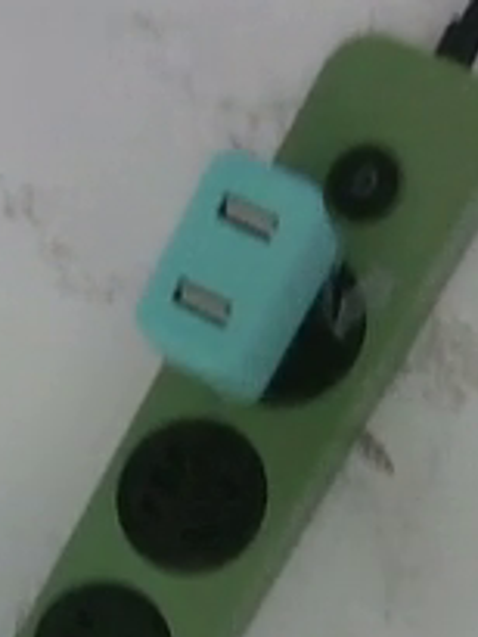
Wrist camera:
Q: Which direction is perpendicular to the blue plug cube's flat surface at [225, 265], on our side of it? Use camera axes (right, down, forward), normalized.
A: x=-0.25, y=-0.22, z=-0.94
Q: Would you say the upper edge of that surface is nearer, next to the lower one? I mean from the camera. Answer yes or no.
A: no
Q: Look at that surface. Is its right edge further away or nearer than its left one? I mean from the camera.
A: nearer
